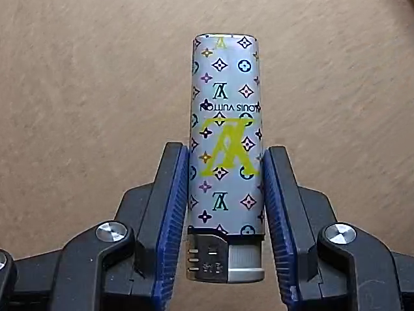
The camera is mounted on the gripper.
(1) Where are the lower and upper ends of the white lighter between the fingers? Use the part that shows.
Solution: (225,283) and (224,33)
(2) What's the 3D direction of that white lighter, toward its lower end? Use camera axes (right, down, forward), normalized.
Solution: (-0.01, 0.98, -0.21)
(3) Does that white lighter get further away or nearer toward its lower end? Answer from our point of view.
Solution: nearer
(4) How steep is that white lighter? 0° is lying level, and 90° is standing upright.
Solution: 5°
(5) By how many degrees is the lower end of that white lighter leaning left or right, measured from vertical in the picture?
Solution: 0°
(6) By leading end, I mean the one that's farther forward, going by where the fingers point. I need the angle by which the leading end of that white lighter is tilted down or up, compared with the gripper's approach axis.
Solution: 47° up
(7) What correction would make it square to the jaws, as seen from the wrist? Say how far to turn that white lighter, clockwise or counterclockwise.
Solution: 0°
